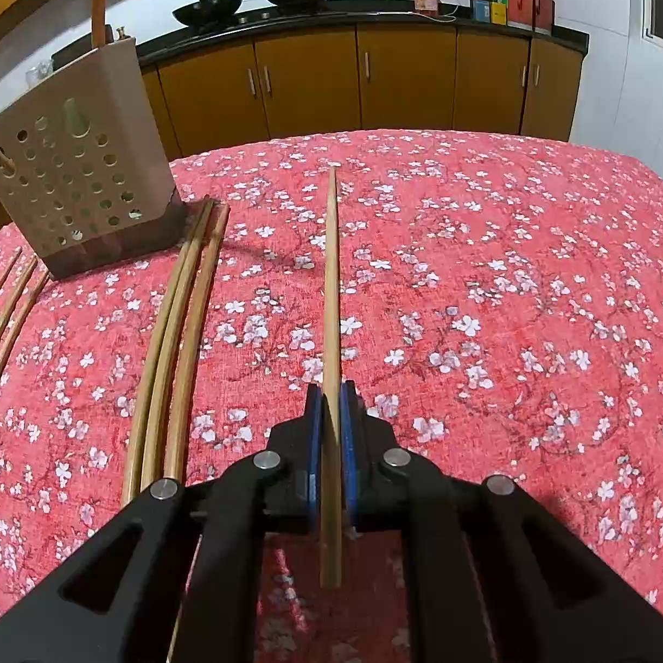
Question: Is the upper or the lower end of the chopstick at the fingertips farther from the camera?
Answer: upper

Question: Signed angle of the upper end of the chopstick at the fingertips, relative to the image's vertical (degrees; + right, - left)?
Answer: 0

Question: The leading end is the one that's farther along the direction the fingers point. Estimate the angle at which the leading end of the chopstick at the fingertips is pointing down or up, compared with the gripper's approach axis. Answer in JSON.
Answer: {"direction": "up", "degrees": 33}

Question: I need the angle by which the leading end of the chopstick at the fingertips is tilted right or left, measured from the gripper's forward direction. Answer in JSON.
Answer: {"direction": "none", "degrees": 0}

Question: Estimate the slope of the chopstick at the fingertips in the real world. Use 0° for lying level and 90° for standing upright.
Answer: 1°

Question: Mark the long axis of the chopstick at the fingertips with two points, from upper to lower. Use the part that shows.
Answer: (x=332, y=167) and (x=331, y=587)

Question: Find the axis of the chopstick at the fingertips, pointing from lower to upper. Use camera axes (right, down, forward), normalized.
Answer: (0.00, -0.79, 0.62)

